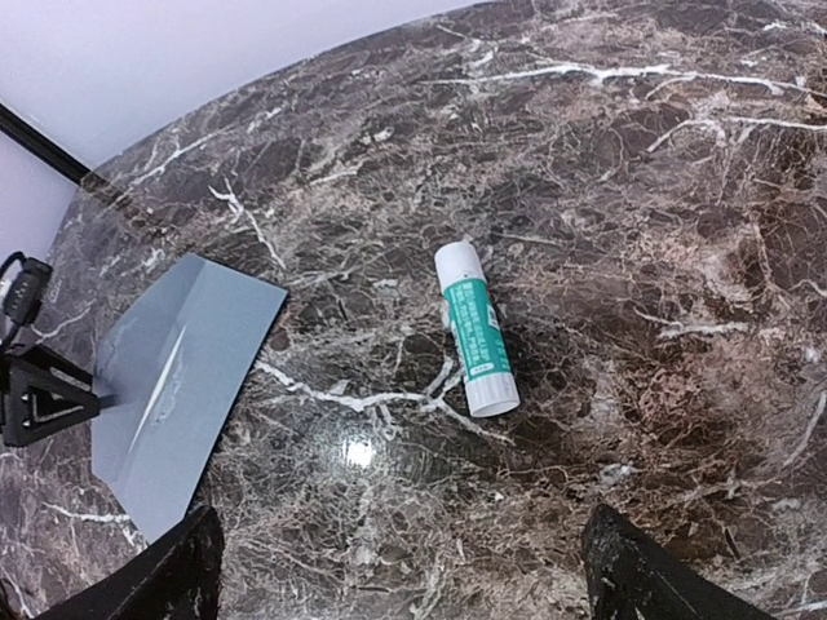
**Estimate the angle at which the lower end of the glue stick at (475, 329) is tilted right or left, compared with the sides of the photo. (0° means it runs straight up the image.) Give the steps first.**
Ends: lower (497, 415); upper (451, 243)
Result: Right by 15 degrees.

